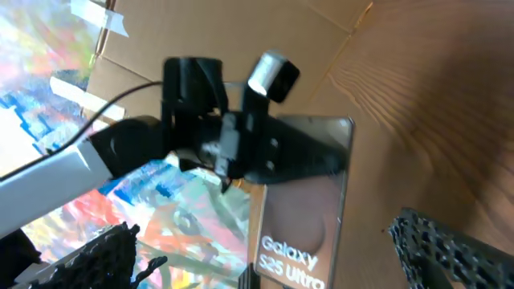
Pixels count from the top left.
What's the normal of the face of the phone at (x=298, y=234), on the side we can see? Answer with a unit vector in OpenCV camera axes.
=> [-0.54, -0.11, -0.84]
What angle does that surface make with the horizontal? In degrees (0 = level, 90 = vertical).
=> 47 degrees
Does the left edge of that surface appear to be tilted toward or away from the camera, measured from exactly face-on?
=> away
